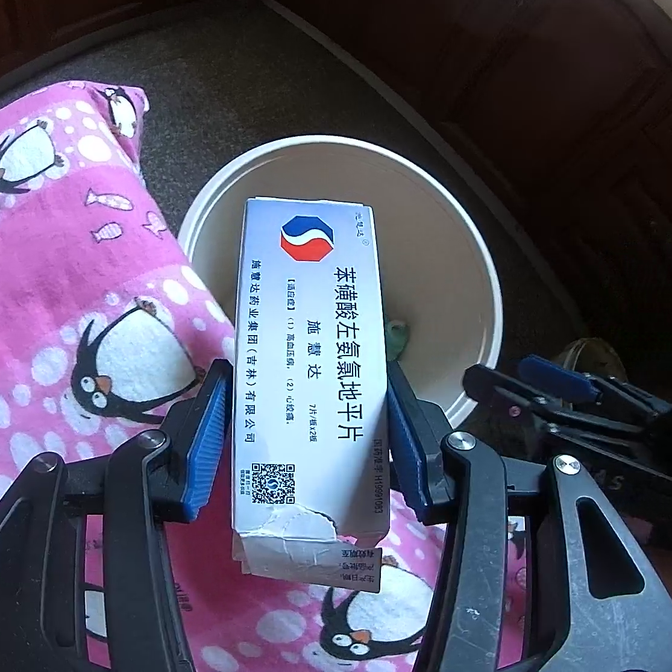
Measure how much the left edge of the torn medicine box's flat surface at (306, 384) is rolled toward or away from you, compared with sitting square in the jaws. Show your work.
Normal (right, down, forward): x=0.14, y=-0.26, z=-0.95
Line between the fingertips: x=1.00, y=0.00, z=0.10
Result: 3 degrees toward
